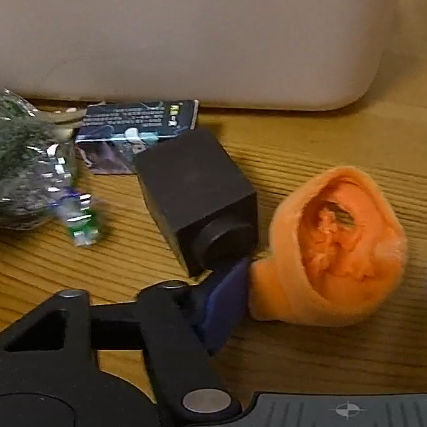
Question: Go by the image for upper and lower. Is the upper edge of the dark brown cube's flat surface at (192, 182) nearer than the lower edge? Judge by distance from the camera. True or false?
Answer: false

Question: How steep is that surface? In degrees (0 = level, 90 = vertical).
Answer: 2 degrees

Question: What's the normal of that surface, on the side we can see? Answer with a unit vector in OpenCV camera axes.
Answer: x=-0.10, y=-0.60, z=-0.79

